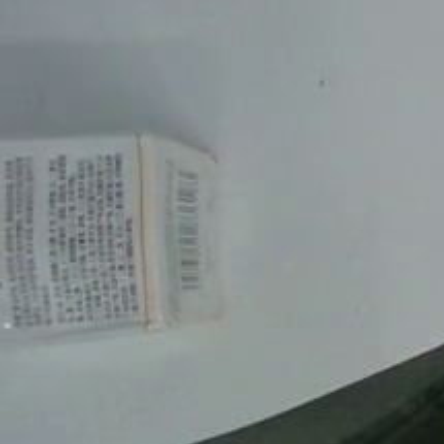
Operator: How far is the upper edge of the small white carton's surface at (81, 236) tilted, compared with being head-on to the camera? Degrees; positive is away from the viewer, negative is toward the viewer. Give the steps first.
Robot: Normal (right, down, forward): (-0.24, -0.04, -0.97)
Result: 1
